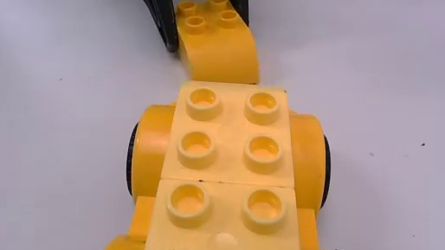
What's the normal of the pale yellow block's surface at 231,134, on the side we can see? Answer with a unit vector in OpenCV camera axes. x=0.08, y=-0.67, z=-0.74
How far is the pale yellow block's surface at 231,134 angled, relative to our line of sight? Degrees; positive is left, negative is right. -8
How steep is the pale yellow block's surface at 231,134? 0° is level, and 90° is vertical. 5°.
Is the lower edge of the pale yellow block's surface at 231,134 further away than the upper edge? No.
